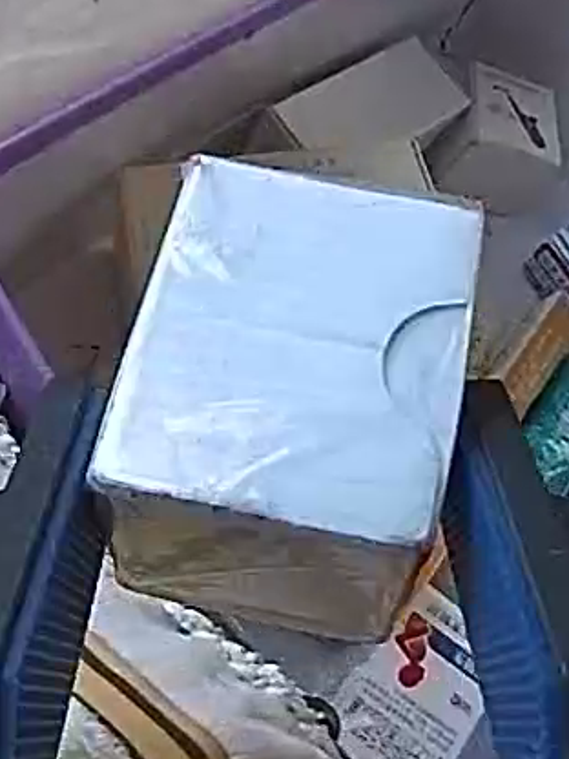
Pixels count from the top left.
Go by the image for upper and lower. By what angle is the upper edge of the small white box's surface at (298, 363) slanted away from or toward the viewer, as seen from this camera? away by 19 degrees
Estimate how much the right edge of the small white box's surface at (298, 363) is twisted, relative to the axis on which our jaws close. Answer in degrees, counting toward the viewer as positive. -4
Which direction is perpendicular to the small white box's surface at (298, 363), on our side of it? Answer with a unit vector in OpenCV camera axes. (0.09, -0.32, -0.94)
